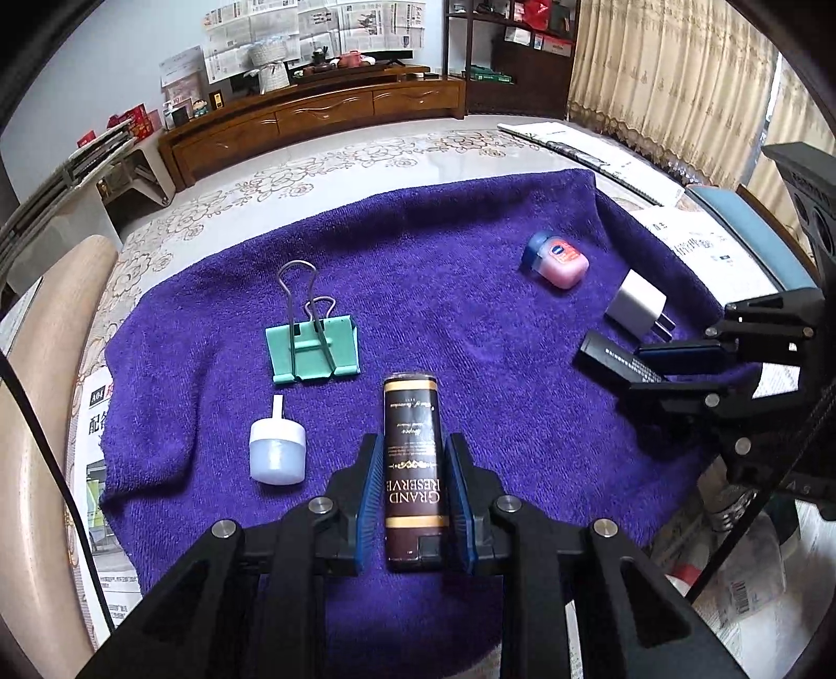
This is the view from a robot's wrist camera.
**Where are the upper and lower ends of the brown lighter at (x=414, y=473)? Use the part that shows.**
(x=413, y=373) and (x=414, y=572)

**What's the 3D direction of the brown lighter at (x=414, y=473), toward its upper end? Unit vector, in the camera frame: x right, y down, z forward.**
[-0.01, -0.82, 0.58]

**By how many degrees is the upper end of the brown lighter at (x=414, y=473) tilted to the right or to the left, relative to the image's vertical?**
0 deg.

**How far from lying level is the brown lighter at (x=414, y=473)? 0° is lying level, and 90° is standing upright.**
2 deg.

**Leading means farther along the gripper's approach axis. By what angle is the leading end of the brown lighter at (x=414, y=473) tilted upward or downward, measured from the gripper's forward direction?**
Upward by 44 deg.

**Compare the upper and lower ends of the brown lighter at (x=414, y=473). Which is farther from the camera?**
The upper end.

